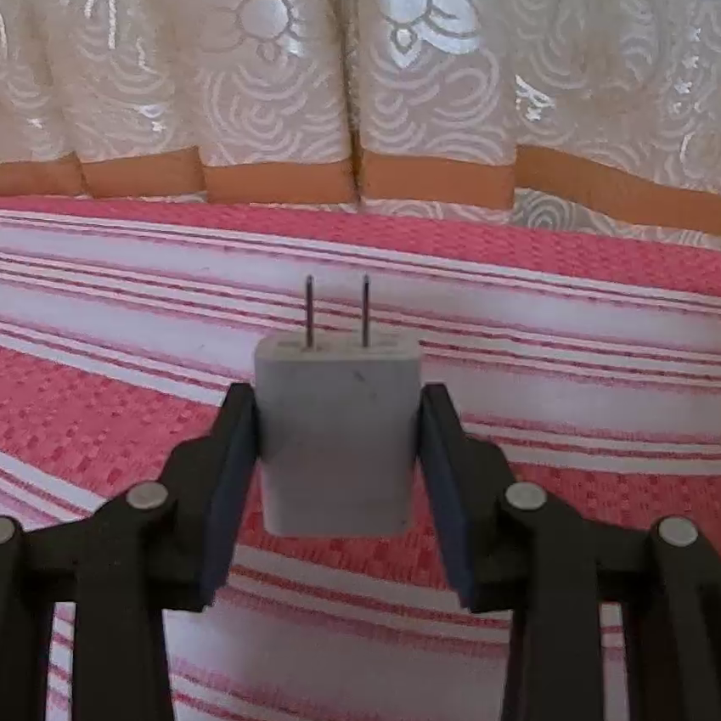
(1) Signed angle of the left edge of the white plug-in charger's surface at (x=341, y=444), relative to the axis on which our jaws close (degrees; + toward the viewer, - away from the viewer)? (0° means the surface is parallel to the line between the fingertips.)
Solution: -2
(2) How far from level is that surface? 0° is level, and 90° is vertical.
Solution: 66°
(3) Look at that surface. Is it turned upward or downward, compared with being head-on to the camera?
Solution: downward
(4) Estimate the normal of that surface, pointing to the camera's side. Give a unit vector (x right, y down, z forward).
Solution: x=0.01, y=0.39, z=-0.92
